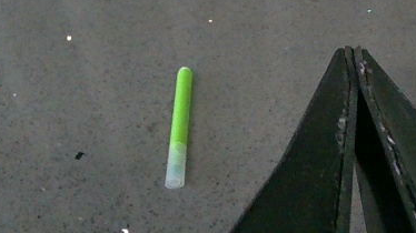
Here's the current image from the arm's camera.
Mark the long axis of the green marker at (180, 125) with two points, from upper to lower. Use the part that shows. (185, 67) and (174, 188)
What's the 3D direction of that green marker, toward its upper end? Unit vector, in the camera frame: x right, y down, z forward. [0.00, -0.76, 0.65]
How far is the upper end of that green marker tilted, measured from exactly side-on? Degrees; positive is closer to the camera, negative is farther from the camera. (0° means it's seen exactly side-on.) -40
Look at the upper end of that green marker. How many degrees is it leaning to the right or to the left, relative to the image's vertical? right by 5°
